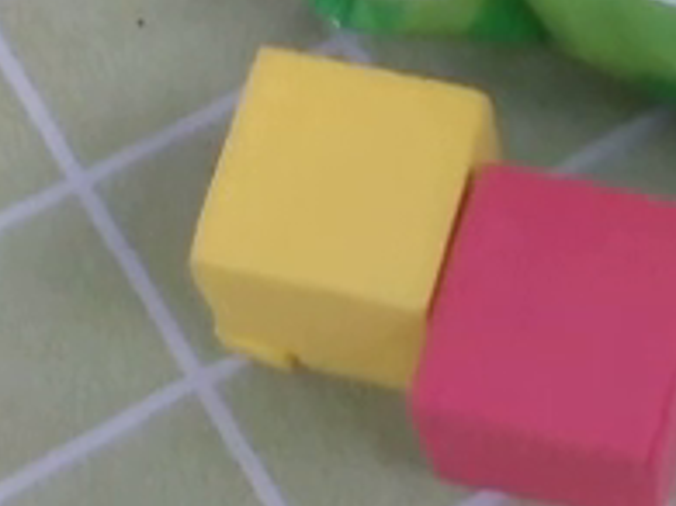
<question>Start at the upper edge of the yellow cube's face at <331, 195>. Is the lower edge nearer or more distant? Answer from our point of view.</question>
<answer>nearer</answer>
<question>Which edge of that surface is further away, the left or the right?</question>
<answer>the left edge</answer>
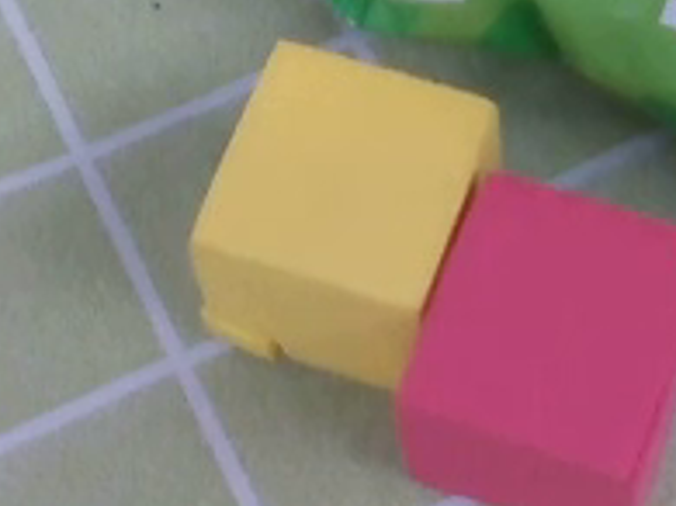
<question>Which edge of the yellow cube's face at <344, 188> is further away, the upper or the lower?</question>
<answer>the upper edge</answer>
